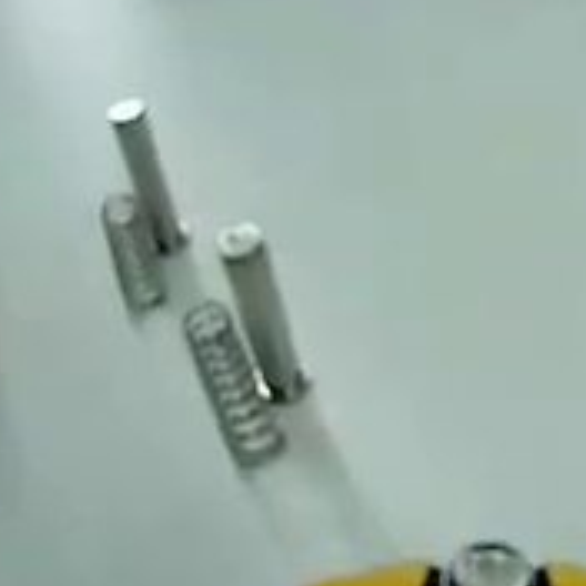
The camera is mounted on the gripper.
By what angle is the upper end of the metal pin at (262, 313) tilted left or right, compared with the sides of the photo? 17° left
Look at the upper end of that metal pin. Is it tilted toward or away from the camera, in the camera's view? toward the camera
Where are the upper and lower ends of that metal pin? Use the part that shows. (236, 225) and (291, 401)
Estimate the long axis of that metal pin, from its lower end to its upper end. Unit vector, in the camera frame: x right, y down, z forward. x=-0.17, y=-0.68, z=-0.71
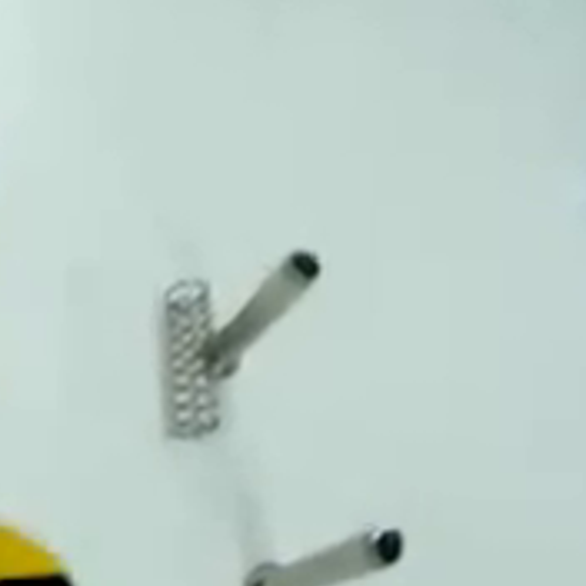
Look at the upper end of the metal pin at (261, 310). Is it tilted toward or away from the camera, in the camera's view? toward the camera
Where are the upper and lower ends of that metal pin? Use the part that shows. (312, 255) and (208, 363)
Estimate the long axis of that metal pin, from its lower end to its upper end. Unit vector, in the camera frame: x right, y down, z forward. x=0.52, y=-0.51, z=-0.69
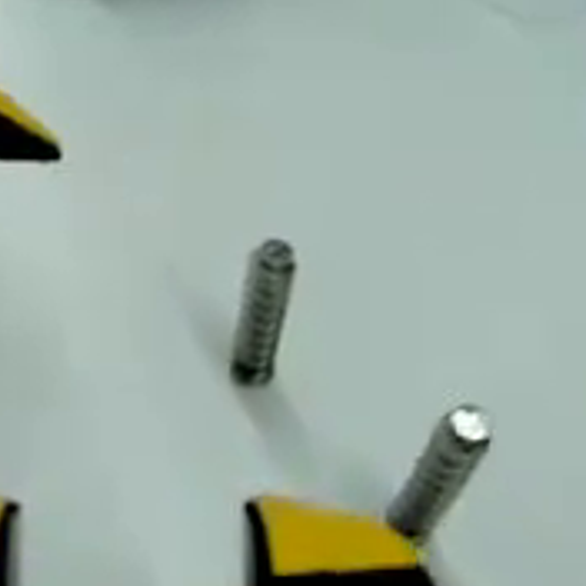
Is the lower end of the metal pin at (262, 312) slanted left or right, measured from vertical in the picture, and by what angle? 11° left
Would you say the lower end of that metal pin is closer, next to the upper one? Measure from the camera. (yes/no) no
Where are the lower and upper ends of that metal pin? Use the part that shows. (247, 384) and (276, 240)
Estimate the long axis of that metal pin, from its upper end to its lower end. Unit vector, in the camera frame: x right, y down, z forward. x=-0.16, y=0.73, z=0.66
